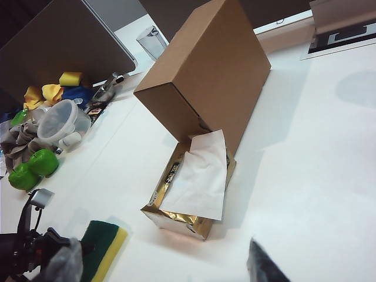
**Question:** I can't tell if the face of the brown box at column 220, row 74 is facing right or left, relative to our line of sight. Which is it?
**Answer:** Right

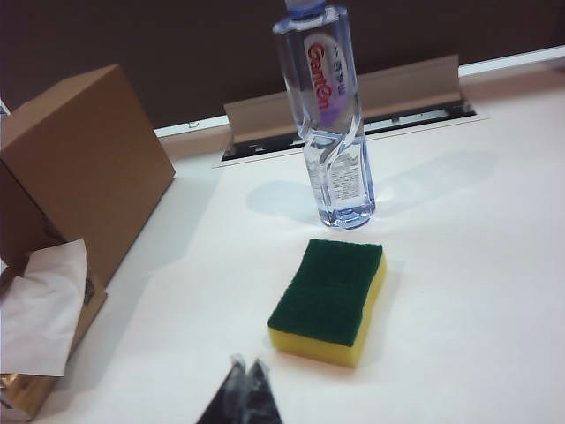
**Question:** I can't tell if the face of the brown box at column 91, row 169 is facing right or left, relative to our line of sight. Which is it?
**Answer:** Right

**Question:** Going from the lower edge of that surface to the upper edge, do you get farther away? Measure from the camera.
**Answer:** Yes

